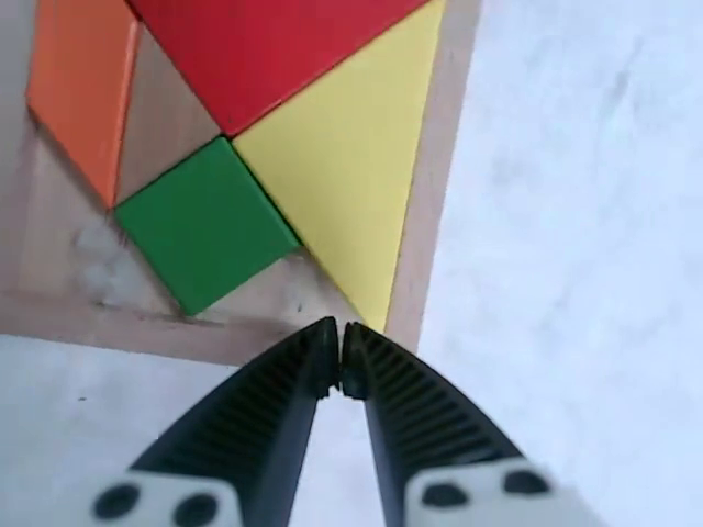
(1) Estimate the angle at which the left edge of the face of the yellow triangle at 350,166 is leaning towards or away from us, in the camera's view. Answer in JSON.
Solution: {"direction": "towards", "degrees": 3}
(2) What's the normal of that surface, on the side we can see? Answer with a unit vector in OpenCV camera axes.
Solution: x=0.06, y=0.13, z=-0.99
